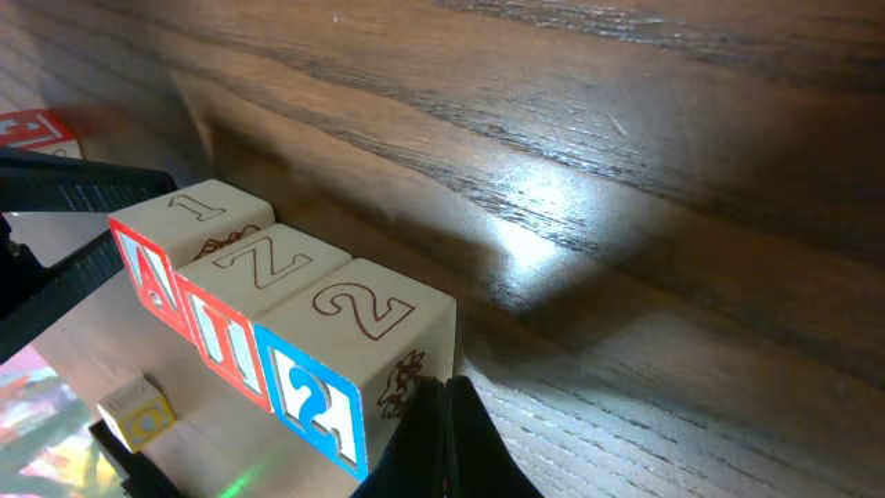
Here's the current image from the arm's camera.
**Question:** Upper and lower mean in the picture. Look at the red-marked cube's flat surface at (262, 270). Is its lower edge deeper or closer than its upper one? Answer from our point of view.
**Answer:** Closer

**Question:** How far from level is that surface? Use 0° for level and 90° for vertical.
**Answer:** 89 degrees

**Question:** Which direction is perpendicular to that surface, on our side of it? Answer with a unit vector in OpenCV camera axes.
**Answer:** [0.03, -0.84, -0.54]

